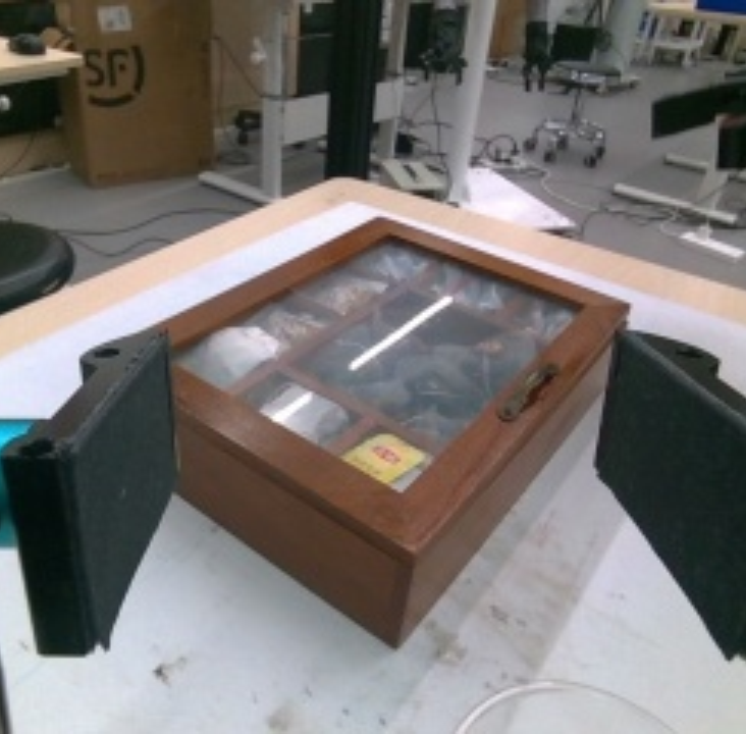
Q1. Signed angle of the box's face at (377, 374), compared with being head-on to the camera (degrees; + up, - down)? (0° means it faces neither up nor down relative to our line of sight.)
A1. 55

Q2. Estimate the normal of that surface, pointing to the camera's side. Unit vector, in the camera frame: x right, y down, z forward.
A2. [0.10, -0.82, -0.56]

